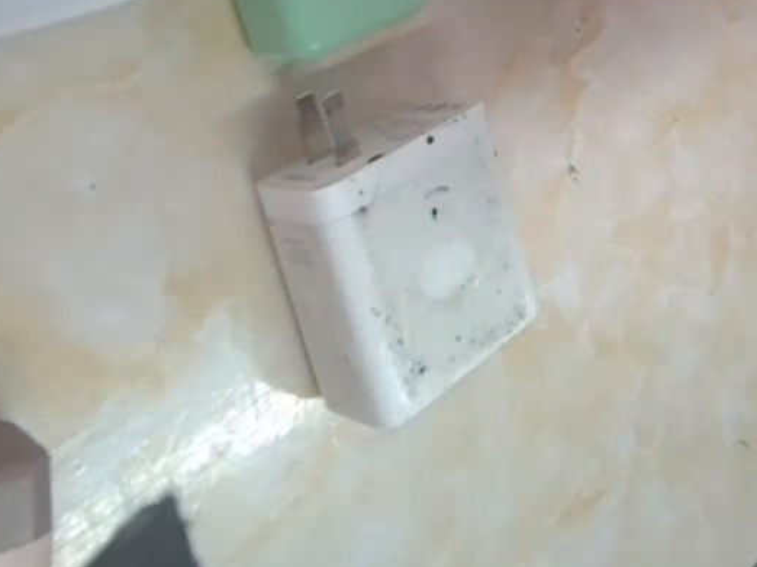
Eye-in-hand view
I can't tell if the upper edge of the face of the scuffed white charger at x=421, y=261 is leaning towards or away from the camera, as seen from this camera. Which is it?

towards the camera

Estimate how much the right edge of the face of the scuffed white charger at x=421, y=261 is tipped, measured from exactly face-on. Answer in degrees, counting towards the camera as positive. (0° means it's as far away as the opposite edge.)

-37

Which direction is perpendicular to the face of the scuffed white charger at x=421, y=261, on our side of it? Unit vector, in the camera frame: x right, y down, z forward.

[0.57, 0.14, -0.81]

